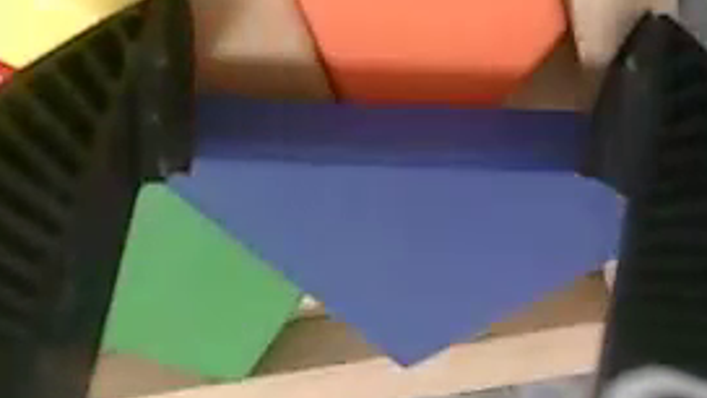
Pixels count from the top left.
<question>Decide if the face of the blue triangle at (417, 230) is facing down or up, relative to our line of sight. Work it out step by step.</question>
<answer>Normal (right, down, forward): x=0.06, y=0.80, z=-0.60
Result: Down.</answer>
